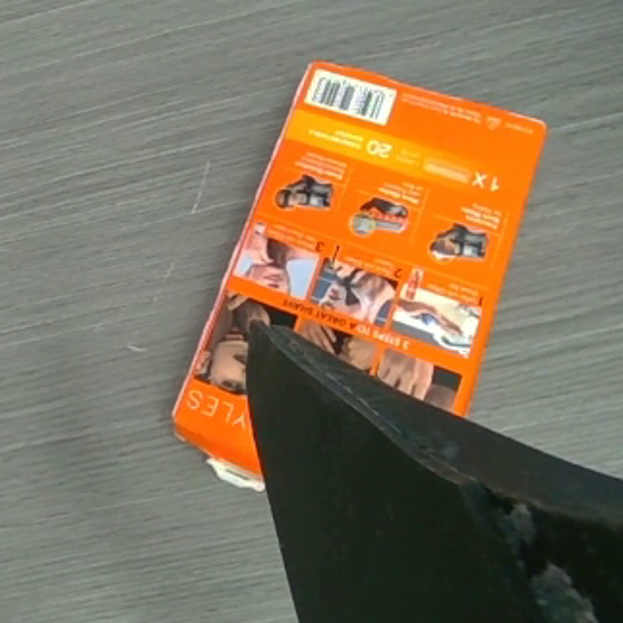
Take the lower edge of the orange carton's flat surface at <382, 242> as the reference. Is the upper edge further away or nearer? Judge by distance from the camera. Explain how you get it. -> Normal (right, down, forward): (0.13, -0.26, -0.96)
Result: further away
